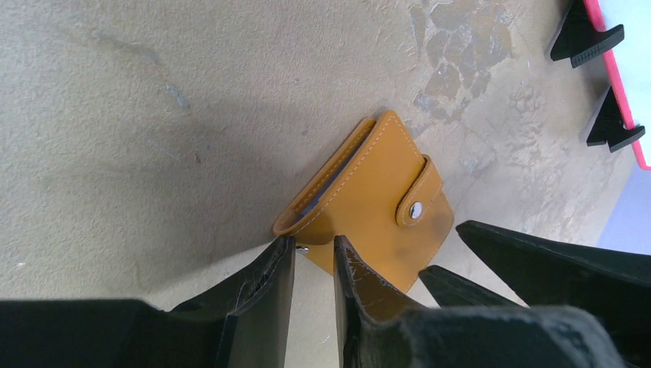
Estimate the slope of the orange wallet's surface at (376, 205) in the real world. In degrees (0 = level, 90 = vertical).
5 deg
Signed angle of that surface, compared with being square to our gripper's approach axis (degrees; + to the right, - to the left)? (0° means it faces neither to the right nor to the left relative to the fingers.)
39
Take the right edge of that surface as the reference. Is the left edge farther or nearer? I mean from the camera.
nearer
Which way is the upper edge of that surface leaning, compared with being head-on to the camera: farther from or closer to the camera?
closer to the camera
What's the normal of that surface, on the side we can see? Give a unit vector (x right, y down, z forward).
(0.57, 0.27, -0.77)
